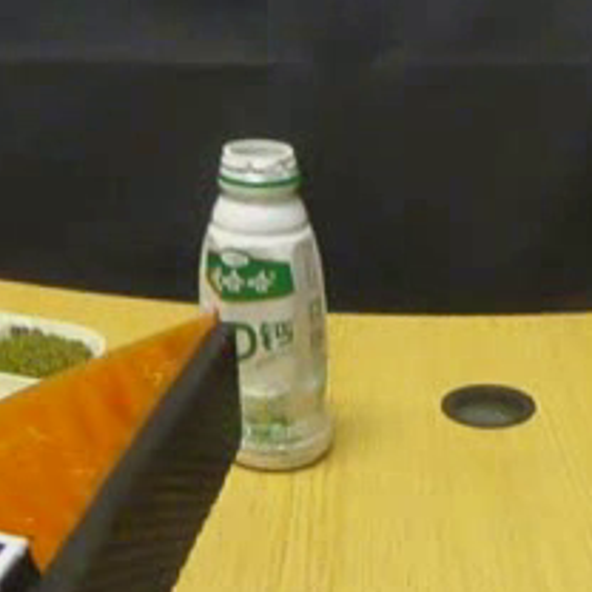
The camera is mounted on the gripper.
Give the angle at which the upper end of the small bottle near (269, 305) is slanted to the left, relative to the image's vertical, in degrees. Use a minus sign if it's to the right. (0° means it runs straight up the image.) 8
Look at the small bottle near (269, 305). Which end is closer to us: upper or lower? the upper end
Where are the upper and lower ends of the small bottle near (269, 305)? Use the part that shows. (249, 140) and (296, 468)
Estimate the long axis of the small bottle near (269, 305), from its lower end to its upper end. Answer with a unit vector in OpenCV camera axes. (-0.09, -0.93, -0.35)
